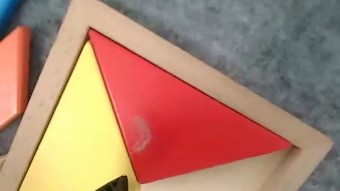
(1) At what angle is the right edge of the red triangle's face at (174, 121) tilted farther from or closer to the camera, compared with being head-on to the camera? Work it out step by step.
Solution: Normal (right, down, forward): (0.05, 0.14, -0.99)
Result: Farther from the camera by 4 deg.
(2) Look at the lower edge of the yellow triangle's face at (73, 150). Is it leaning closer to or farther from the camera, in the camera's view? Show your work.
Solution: Normal (right, down, forward): (0.05, 0.20, -0.98)
Result: Farther from the camera.
